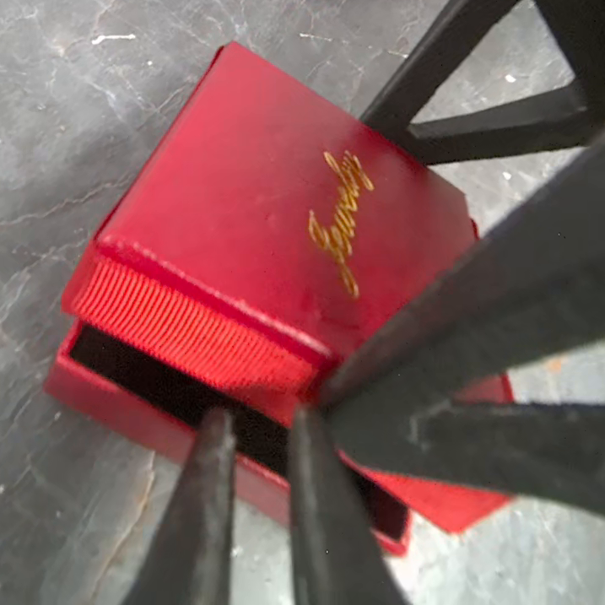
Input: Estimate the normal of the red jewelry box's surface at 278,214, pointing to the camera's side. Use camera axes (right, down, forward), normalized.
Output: [0.52, -0.54, -0.67]
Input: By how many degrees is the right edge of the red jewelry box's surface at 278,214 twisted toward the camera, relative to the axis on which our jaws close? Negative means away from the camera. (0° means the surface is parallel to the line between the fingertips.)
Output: -28
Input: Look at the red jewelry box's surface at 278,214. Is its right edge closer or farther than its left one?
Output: farther
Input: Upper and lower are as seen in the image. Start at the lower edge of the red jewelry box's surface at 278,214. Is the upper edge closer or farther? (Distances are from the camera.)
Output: farther
